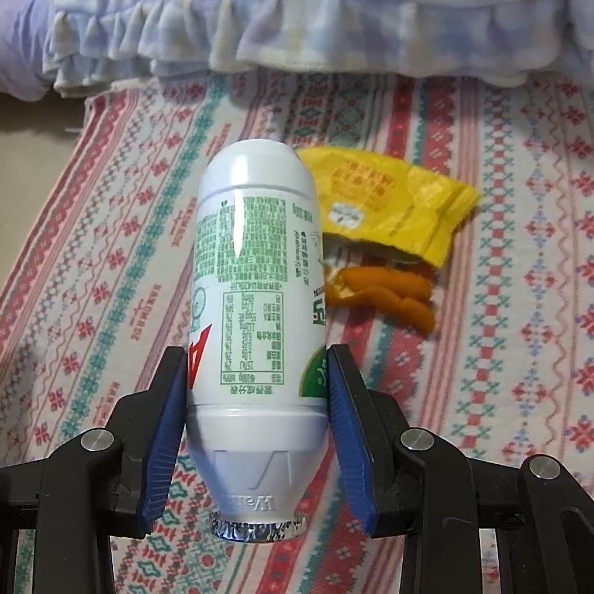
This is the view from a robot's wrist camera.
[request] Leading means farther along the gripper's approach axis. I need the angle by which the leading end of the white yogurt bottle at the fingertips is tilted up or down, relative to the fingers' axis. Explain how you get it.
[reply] Ends: upper 254,138; lower 260,541
Axis, lower to upper (right, down, forward): (-0.05, -0.96, 0.29)
Fingers: (-0.08, -0.39, 0.92)
Result: up by 50 degrees
